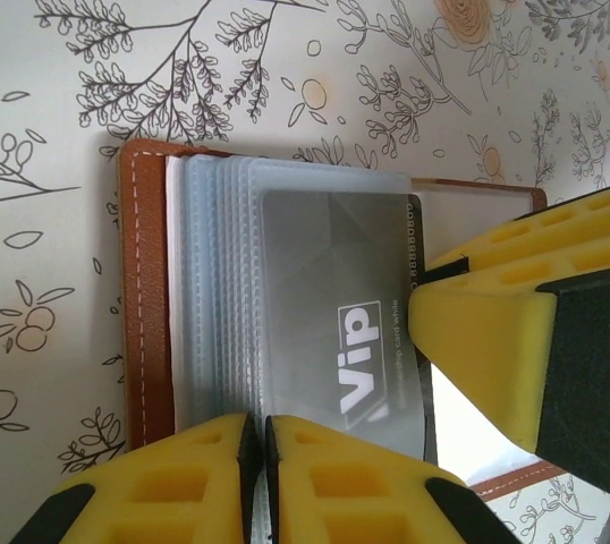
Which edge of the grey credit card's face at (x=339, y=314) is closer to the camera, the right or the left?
left
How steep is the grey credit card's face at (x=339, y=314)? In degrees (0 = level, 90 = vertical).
1 deg
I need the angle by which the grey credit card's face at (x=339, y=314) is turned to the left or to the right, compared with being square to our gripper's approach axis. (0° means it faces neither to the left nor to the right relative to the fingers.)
right by 36 deg
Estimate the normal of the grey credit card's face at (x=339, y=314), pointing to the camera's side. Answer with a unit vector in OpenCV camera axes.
x=0.63, y=-0.05, z=-0.77
